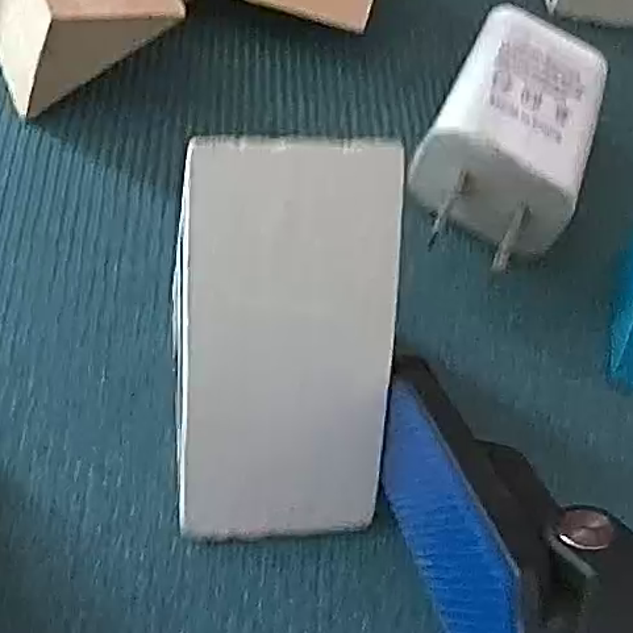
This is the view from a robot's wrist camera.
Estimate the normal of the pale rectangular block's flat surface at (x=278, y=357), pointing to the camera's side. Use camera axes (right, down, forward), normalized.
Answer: [0.19, 0.25, -0.95]
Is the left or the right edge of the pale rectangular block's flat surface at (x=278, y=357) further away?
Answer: the right edge
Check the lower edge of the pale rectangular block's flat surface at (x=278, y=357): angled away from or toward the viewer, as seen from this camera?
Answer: away from the viewer
